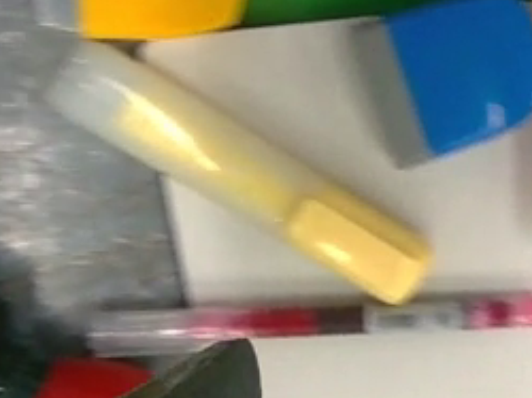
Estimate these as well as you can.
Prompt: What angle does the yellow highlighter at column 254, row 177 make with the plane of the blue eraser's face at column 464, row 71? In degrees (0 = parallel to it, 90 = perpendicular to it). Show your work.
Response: Ends: left column 67, row 63; right column 422, row 279
Axis, right to left (right, down, forward): (-0.85, -0.53, -0.05)
Other normal: (0.04, 0.18, -0.98)
Result: 5 degrees

